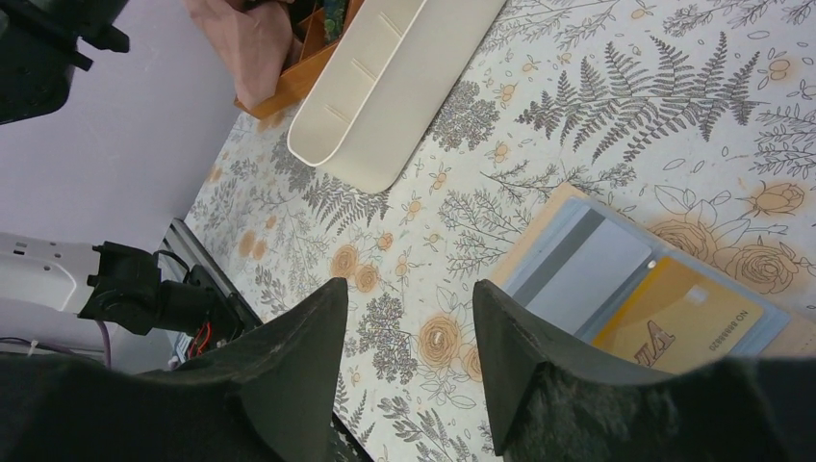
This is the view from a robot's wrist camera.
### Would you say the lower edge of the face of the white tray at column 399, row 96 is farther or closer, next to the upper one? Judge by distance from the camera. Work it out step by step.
Normal (right, down, forward): [0.61, 0.43, -0.67]
Result: Farther.

